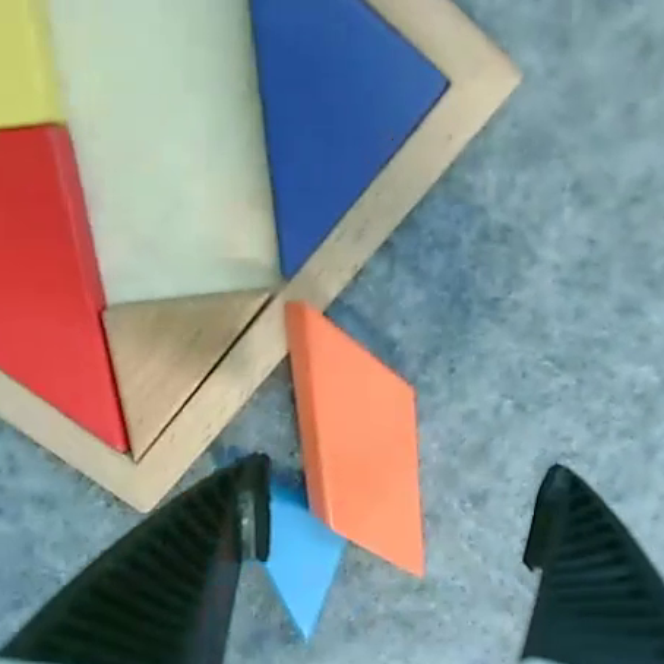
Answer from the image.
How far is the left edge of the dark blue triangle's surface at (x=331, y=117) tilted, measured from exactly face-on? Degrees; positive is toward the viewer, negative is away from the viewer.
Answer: 2
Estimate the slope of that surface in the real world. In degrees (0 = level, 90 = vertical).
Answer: 1 deg.
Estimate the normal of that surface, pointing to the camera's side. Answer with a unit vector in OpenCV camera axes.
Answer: (0.04, 0.28, -0.96)
